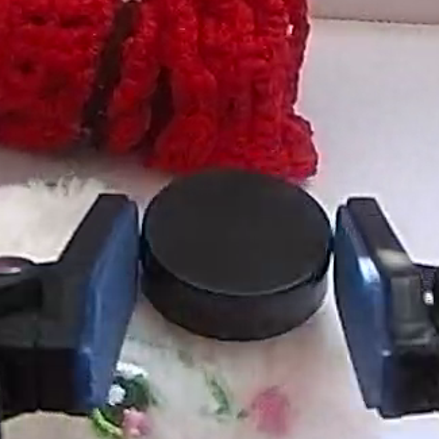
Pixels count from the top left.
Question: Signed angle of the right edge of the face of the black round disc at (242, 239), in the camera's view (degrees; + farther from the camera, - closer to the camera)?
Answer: 7

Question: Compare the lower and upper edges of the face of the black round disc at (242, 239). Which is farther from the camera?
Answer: the upper edge

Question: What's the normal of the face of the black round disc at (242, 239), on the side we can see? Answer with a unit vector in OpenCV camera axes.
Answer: x=0.08, y=-0.66, z=-0.74

